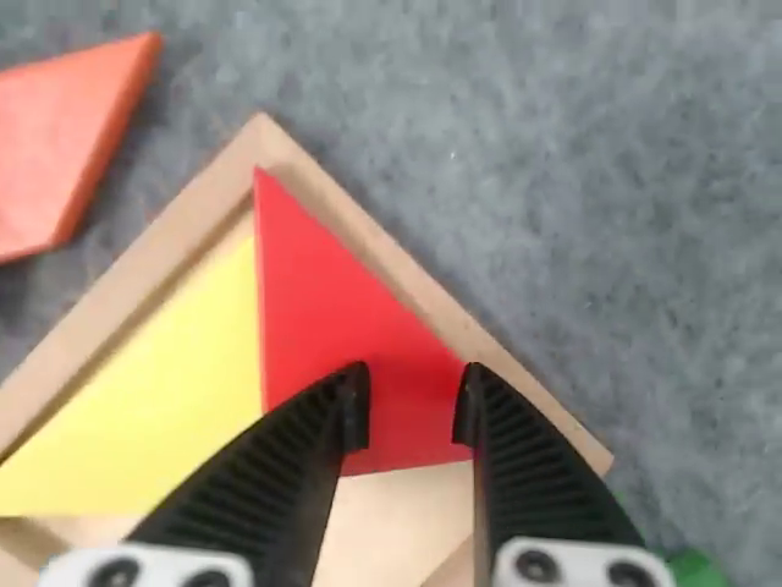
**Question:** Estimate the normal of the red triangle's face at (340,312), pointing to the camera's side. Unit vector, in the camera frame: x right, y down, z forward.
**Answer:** x=0.14, y=0.22, z=-0.97

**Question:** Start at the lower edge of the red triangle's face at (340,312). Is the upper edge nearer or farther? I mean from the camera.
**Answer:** Nearer

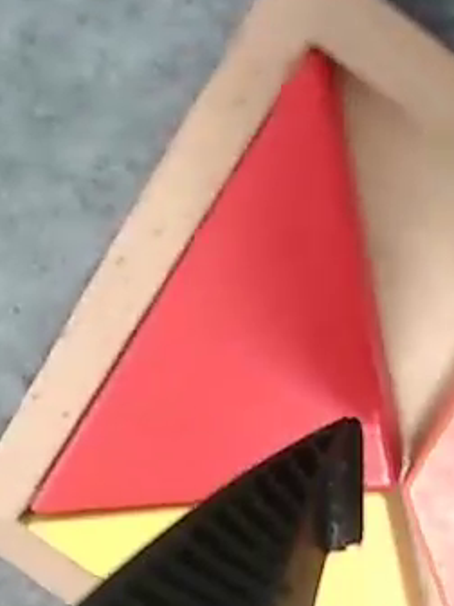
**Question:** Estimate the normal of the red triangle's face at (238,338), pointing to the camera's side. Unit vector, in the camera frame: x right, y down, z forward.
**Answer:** x=-0.39, y=0.32, z=-0.86

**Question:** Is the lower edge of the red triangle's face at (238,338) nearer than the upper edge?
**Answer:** No

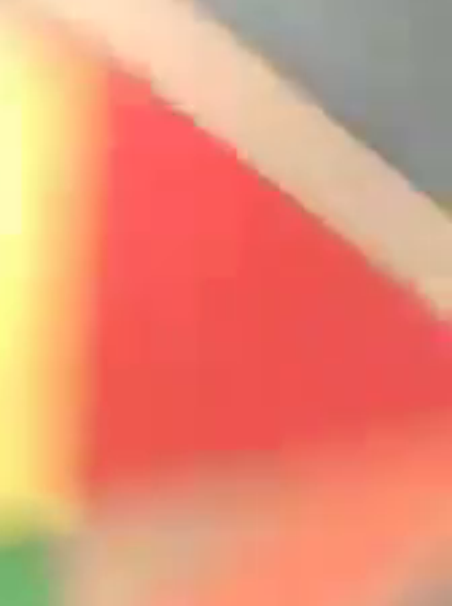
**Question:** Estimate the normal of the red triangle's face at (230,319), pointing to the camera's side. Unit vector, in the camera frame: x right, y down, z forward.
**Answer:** x=0.41, y=0.28, z=-0.87

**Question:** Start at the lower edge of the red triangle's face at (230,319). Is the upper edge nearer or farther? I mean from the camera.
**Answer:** Nearer

